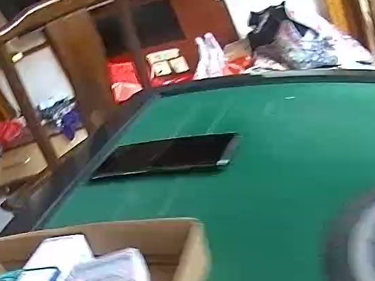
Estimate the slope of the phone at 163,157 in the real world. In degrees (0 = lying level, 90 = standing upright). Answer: 1°
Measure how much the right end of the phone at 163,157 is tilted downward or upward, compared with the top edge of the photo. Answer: Up by 8°
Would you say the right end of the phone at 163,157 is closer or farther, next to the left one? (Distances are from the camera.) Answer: Closer
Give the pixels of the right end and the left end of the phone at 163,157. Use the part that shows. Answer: 238,149 and 87,170
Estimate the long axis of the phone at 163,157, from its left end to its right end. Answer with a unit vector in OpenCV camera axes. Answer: (0.92, -0.16, -0.36)
